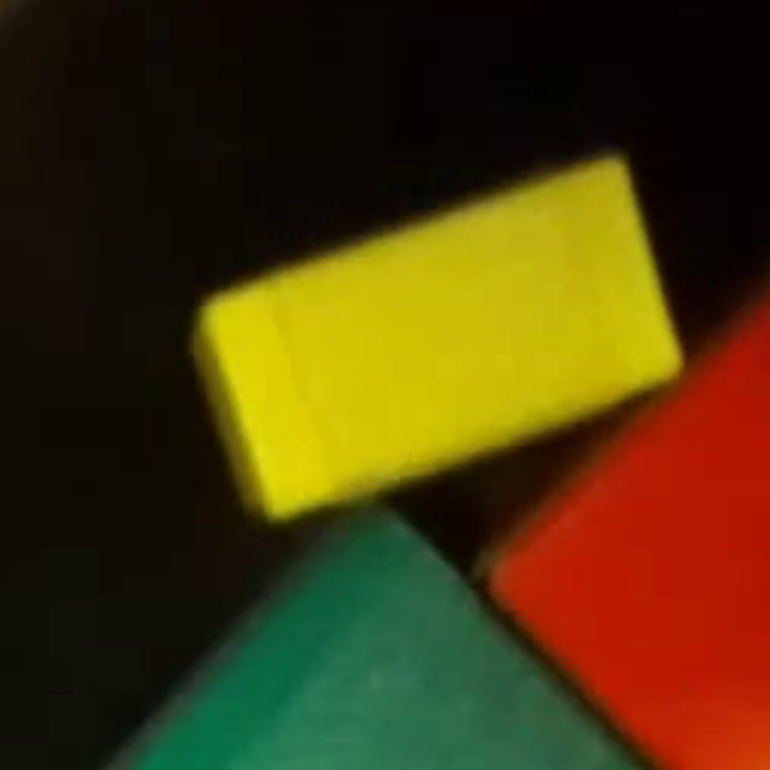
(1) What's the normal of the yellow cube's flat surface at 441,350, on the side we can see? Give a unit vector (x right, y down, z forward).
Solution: (0.08, 0.18, -0.98)
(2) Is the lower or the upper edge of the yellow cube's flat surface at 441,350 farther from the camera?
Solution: Lower.
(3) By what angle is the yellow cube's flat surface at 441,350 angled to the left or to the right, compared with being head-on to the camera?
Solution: 6 deg right.
